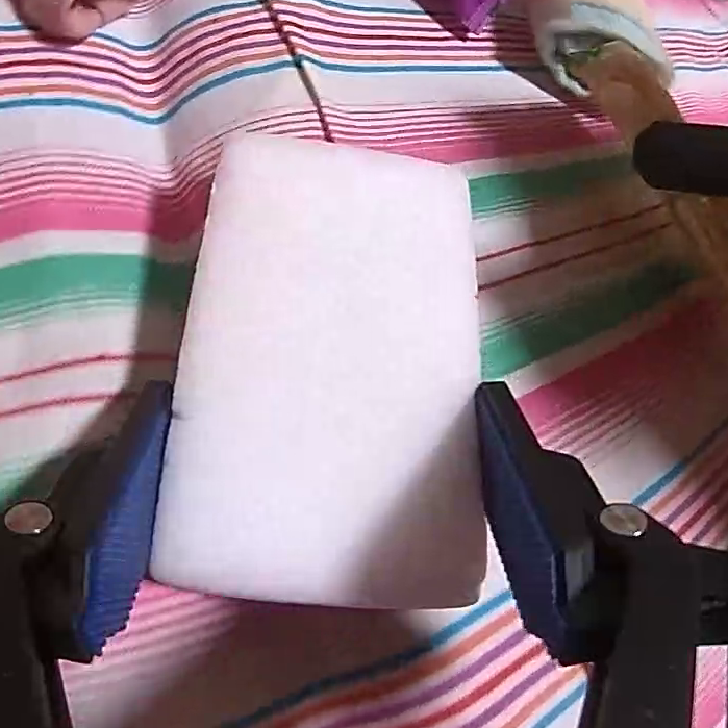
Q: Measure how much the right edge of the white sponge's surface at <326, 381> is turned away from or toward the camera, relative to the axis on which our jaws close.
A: 8 degrees away
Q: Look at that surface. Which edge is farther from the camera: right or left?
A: right
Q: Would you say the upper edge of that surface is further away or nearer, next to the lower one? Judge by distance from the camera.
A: further away
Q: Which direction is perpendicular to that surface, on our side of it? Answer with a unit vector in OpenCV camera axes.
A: (0.21, -0.31, -0.93)
